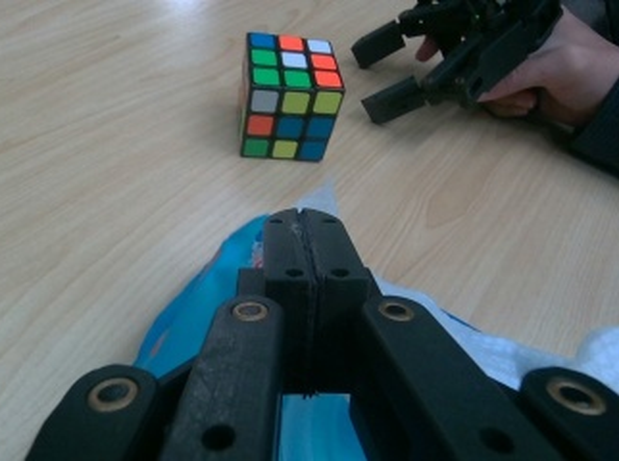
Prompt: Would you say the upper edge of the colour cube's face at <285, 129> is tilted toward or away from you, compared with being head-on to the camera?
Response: Toward.

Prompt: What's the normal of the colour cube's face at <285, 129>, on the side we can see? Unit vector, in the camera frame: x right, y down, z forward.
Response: (0.12, 0.81, -0.58)

